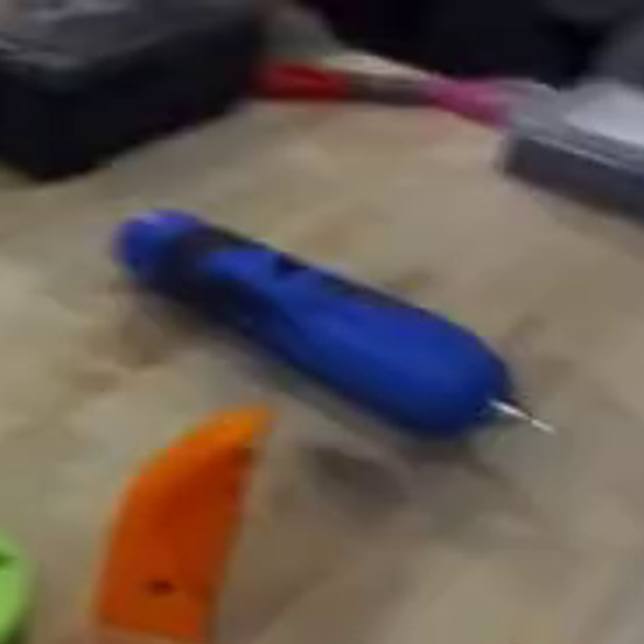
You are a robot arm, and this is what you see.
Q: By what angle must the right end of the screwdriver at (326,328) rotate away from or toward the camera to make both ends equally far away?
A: Turn it away from the camera by 27 degrees.
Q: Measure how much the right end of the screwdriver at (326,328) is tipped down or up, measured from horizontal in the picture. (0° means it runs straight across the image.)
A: Down by 26 degrees.
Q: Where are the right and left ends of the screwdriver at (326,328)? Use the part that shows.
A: (543,435) and (121,228)
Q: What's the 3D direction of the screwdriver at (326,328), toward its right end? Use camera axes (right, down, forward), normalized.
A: [0.79, 0.42, -0.45]
